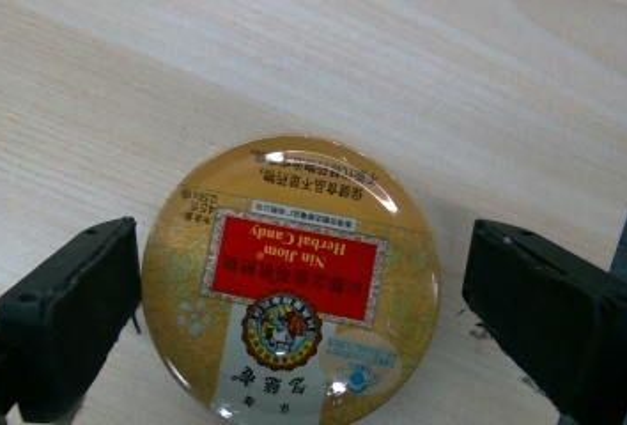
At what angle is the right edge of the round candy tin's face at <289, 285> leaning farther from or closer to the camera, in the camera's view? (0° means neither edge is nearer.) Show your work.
Normal (right, down, forward): x=0.11, y=-0.08, z=-0.99
Result: Farther by 3 degrees.

